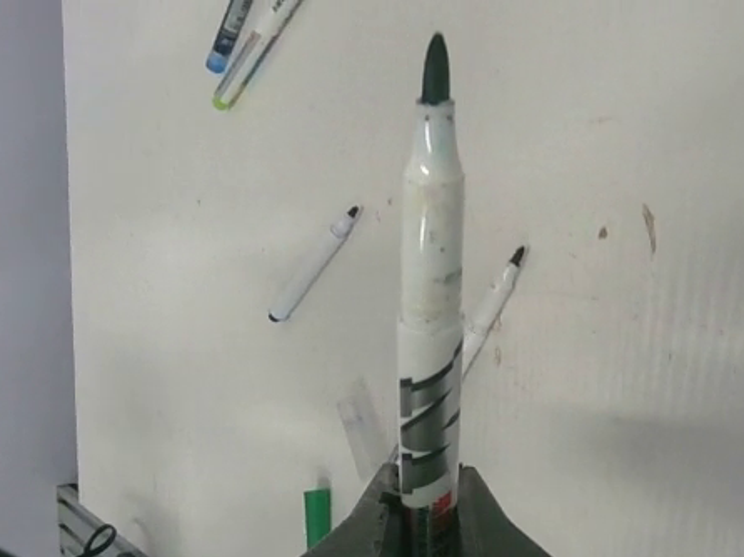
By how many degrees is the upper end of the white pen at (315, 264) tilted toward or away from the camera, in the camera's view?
toward by 38 degrees
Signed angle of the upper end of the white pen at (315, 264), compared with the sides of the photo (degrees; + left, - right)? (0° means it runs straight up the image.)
-38
